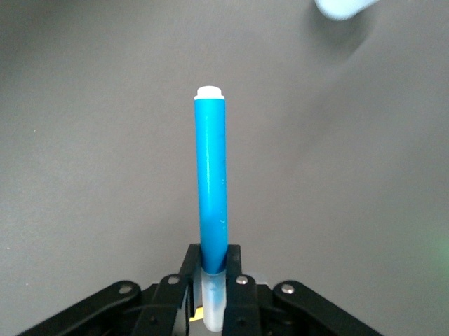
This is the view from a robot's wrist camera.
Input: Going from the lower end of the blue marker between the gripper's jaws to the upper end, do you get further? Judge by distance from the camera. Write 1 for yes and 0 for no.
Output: 0
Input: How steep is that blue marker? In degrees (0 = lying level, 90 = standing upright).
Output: 2 degrees.
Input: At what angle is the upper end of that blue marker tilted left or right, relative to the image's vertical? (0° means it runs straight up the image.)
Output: 1 degree left.
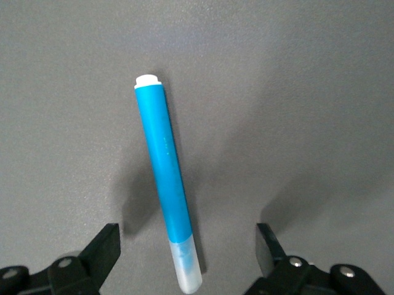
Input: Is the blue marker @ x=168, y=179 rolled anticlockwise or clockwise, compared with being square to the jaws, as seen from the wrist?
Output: Anticlockwise.
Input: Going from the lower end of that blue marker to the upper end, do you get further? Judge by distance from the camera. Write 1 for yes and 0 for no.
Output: 0
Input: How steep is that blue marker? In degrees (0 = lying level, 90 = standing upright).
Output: 1 degree.
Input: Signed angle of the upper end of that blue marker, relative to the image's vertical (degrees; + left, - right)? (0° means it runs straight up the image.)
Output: 13
